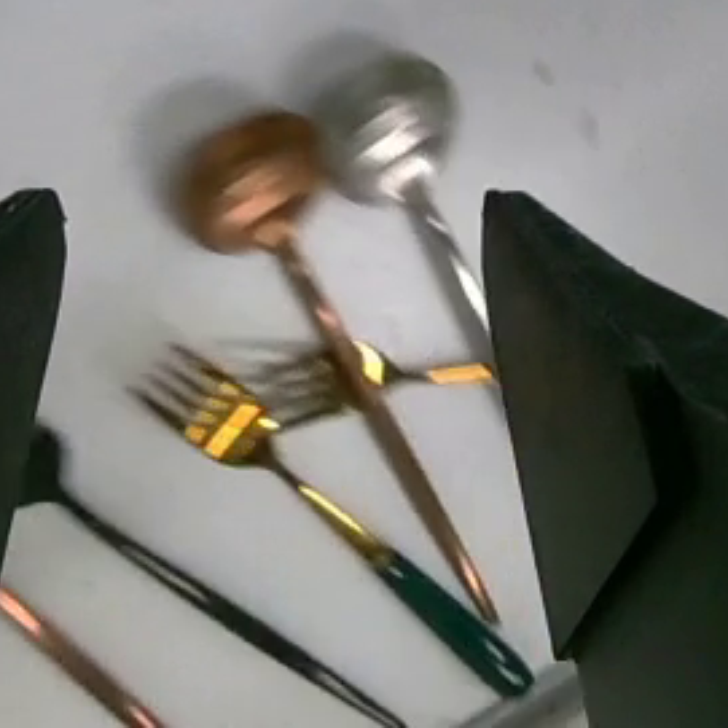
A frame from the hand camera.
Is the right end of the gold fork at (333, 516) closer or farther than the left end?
farther
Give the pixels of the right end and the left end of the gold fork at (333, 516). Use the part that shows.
(528, 686) and (157, 361)
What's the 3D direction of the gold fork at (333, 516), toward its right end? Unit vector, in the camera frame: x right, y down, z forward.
(0.65, 0.60, 0.47)
